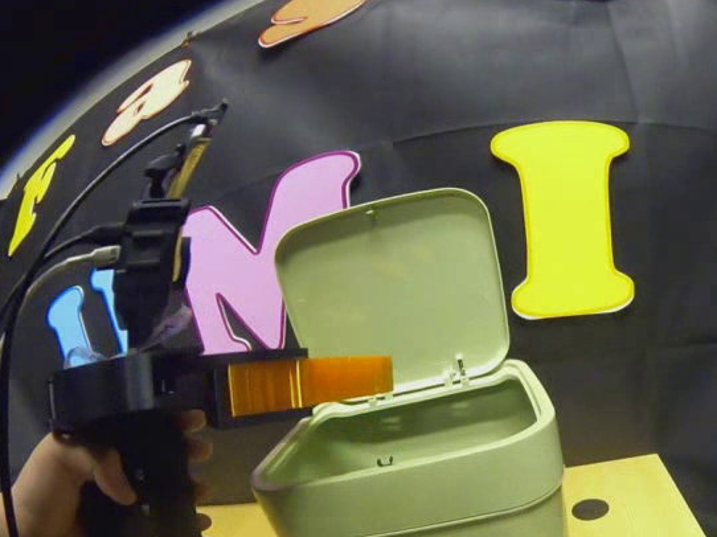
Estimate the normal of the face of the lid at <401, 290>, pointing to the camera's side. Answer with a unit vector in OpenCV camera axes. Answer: x=-0.18, y=0.14, z=-0.97
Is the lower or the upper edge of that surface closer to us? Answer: upper
